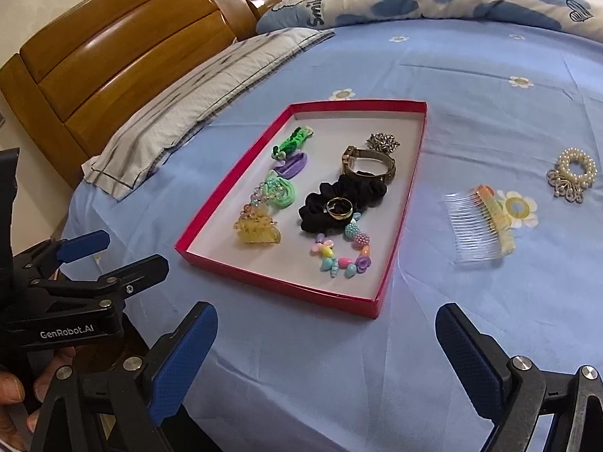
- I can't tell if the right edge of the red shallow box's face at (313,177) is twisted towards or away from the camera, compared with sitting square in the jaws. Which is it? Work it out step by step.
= Normal (right, down, forward): [-0.30, -0.63, -0.72]
Line between the fingertips: [1.00, 0.00, -0.08]
Result: Towards the camera.
